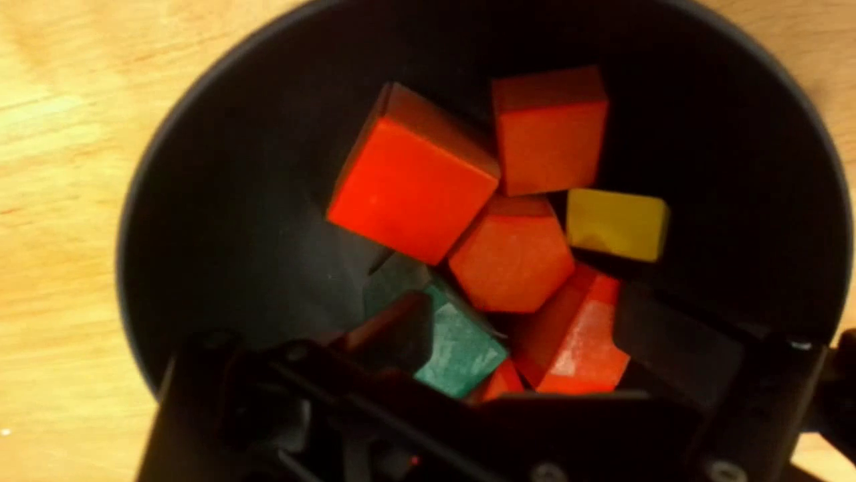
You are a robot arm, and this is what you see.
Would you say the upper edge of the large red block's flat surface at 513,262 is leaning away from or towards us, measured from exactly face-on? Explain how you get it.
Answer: Normal (right, down, forward): [0.01, 0.56, -0.83]
Result: towards
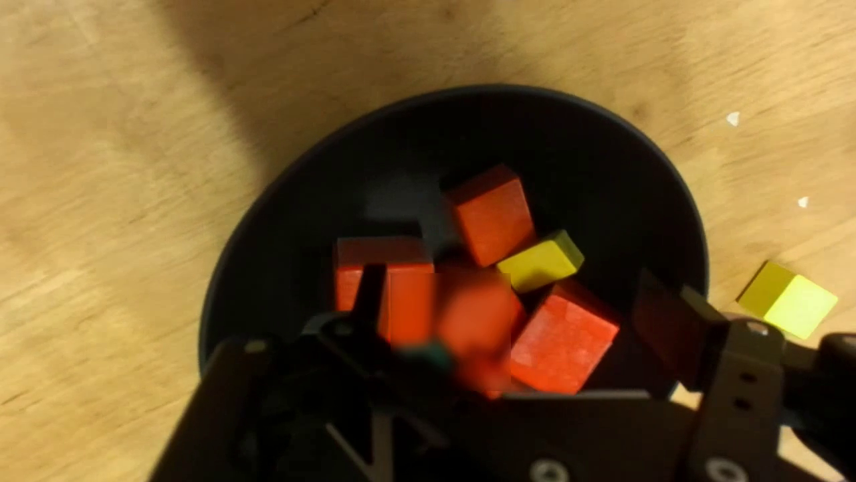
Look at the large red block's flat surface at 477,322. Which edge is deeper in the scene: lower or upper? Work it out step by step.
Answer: Normal (right, down, forward): [0.27, 0.23, -0.93]
Result: lower
